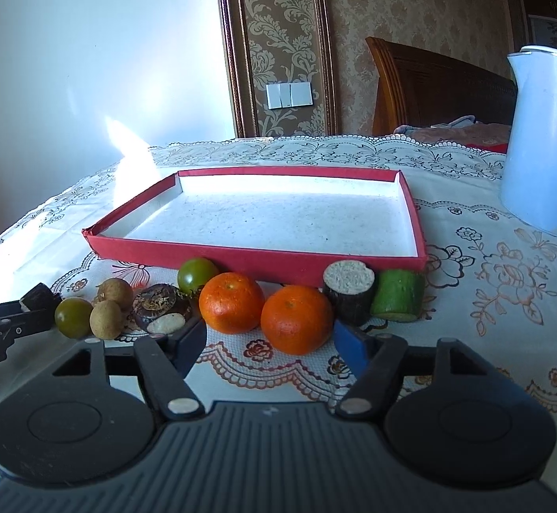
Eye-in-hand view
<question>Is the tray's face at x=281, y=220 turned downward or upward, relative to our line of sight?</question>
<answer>up</answer>
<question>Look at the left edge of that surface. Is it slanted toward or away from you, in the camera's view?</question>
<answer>away</answer>
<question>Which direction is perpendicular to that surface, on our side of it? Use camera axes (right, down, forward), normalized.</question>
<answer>x=-0.10, y=-0.81, z=-0.58</answer>
